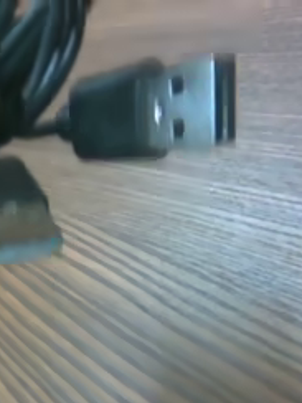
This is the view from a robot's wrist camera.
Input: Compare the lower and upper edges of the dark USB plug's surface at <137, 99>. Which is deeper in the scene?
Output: The lower edge
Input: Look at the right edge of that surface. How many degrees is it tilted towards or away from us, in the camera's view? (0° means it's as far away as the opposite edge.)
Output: Towards us by 44°
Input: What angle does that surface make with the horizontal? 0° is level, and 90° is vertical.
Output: 44°
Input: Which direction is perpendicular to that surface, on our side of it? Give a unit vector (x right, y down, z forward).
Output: x=-0.68, y=0.22, z=-0.70
